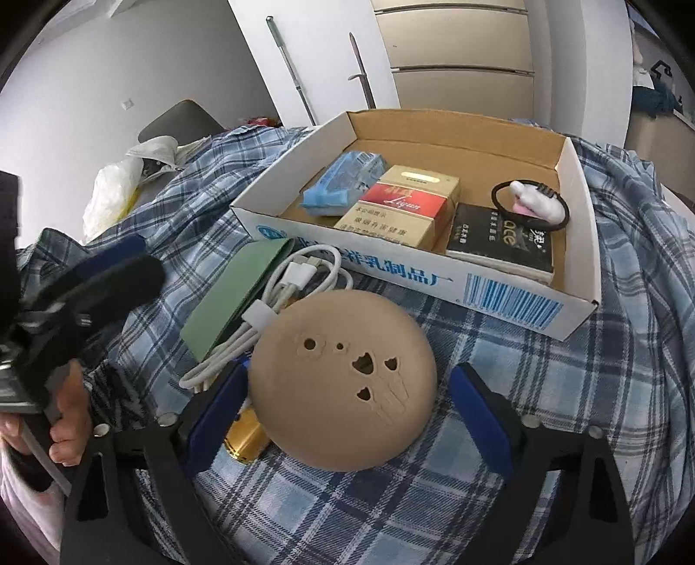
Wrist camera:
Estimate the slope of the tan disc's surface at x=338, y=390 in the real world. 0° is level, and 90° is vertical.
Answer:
17°.
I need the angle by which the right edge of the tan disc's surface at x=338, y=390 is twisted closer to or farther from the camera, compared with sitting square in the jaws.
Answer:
0°.
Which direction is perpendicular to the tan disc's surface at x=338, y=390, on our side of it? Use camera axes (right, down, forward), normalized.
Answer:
(0.01, -0.49, -0.87)
